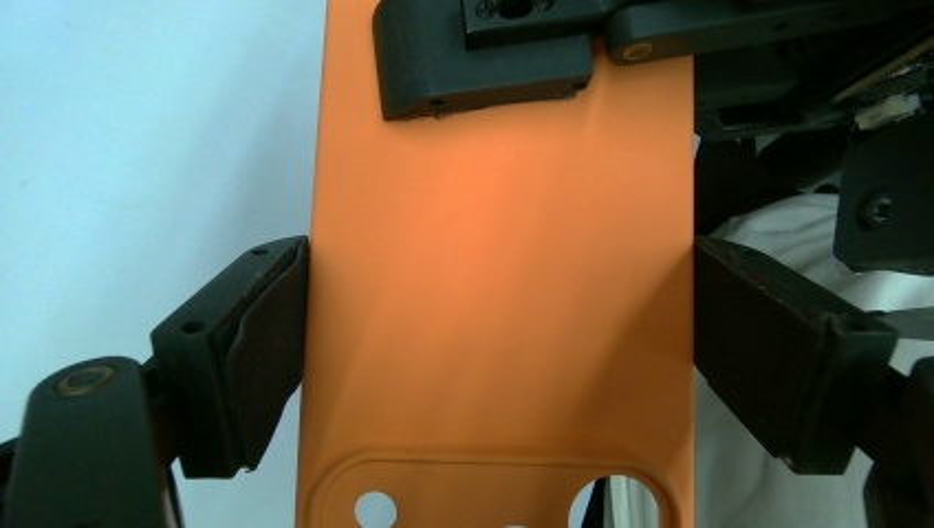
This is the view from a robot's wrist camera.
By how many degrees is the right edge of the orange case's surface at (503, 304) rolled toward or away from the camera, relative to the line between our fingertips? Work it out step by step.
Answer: Normal (right, down, forward): (0.02, -0.12, -0.99)
Line between the fingertips: (1.00, 0.00, 0.00)
Result: 1° away
